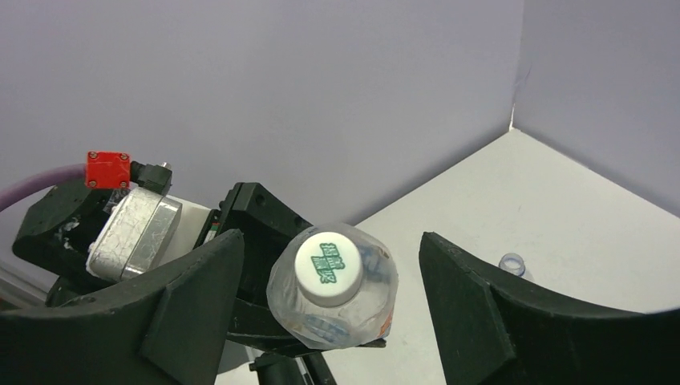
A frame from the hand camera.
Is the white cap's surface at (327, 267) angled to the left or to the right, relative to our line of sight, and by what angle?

0°.

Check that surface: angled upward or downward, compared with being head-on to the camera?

Upward.

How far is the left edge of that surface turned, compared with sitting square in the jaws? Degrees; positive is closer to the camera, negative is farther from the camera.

1

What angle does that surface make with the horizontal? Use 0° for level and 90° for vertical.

25°.

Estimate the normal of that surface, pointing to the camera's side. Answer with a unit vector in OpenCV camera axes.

[0.03, -0.40, -0.92]

